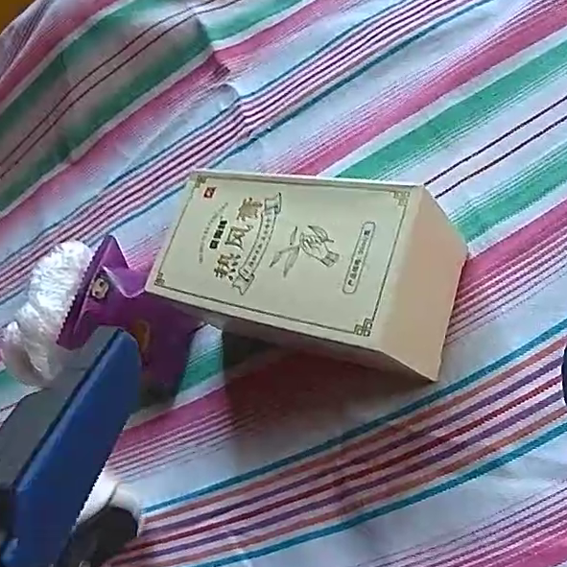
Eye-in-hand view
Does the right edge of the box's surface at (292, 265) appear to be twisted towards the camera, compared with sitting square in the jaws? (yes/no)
yes
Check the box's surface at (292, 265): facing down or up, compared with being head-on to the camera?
up
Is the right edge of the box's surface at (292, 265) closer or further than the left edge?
closer
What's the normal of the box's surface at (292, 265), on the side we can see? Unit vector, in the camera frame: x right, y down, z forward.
(-0.51, -0.33, -0.80)
